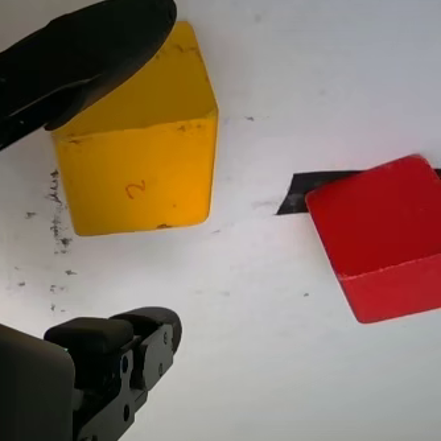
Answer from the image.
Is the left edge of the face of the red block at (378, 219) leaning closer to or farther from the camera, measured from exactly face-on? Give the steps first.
Normal (right, down, forward): x=-0.32, y=-0.53, z=-0.79
Result: farther

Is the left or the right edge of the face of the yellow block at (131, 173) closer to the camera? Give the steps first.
Normal (right, down, forward): x=0.20, y=0.76, z=-0.62
Result: left

